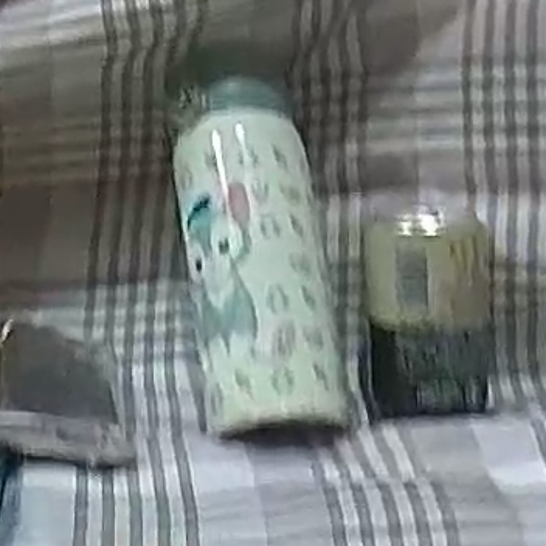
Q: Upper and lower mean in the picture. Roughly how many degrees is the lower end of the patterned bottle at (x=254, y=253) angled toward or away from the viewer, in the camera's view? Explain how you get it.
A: Ends: lower (x=276, y=431); upper (x=227, y=76)
Axis, upper to lower (right, down, forward): x=0.11, y=0.90, z=-0.42
Result: Toward the viewer by 26°.
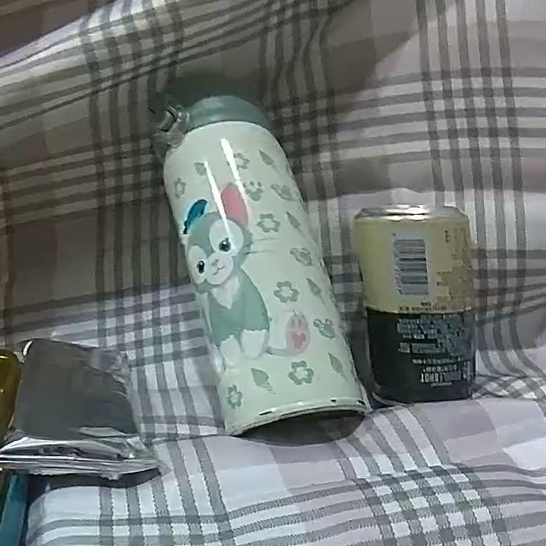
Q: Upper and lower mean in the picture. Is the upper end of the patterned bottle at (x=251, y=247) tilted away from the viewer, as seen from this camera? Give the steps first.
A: Ends: upper (x=190, y=75); lower (x=300, y=426)
Axis, lower to upper (right, down, forward): x=-0.24, y=-0.88, z=0.41
Result: Yes.
